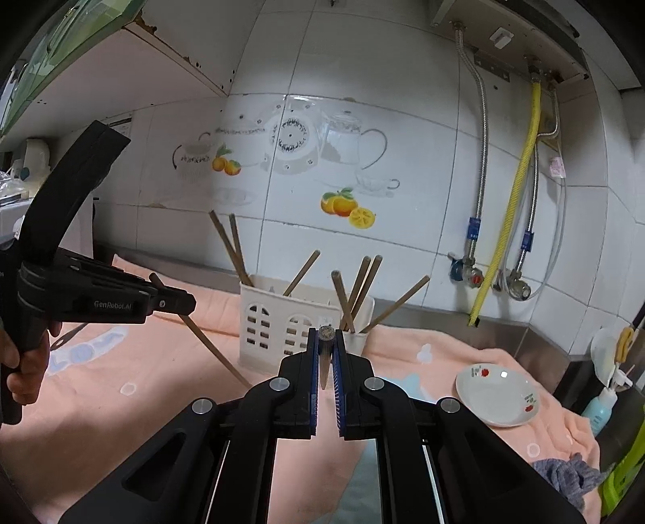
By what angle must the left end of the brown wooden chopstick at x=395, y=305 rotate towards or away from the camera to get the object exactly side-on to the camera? Turn it 34 degrees towards the camera.
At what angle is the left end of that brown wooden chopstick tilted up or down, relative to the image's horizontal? 40 degrees down.
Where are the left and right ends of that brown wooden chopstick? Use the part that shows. x=361, y=333 and x=429, y=276
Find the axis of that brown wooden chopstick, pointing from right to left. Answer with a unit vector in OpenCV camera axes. x=-0.47, y=0.64, z=0.61
